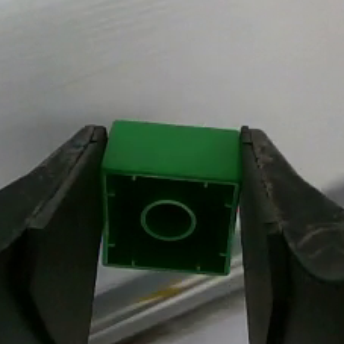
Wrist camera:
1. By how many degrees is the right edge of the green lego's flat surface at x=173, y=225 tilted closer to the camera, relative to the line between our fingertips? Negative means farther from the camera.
2
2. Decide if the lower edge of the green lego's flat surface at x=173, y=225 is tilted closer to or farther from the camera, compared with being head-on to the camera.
Farther.
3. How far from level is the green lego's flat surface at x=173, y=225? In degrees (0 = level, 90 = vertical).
24 degrees.
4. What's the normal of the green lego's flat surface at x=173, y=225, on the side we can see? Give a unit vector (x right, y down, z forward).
x=-0.08, y=0.63, z=-0.77
